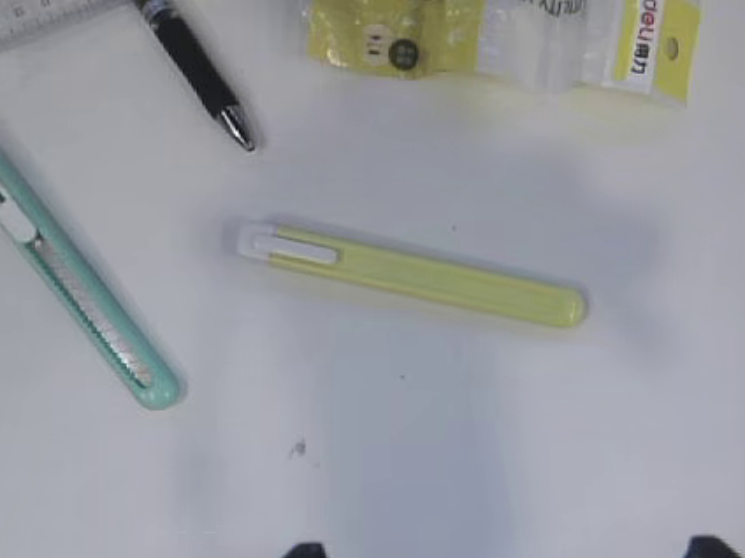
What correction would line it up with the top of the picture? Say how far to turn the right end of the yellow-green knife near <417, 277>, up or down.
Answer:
turn it 12 degrees up
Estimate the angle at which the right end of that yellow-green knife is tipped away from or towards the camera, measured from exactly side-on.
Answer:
8 degrees towards
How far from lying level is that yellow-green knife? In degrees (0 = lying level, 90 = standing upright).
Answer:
3 degrees
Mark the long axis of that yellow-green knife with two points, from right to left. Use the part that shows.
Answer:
<585, 313> and <239, 238>
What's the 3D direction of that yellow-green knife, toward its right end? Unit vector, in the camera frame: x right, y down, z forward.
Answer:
[0.96, 0.20, -0.19]
